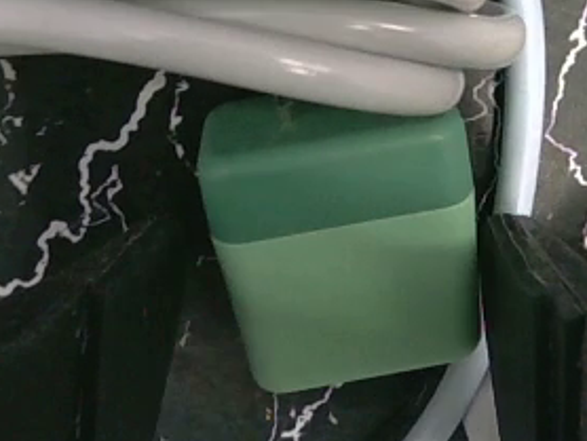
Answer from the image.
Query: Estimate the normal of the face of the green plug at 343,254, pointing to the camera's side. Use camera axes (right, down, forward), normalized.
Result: [0.00, 0.54, -0.84]
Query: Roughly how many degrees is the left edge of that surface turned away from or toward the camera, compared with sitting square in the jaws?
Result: 4° toward the camera
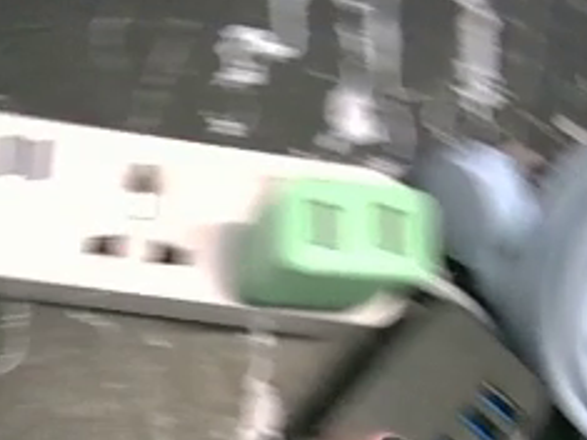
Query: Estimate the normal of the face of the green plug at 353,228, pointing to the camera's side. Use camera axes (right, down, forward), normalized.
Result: [0.31, -0.26, -0.91]
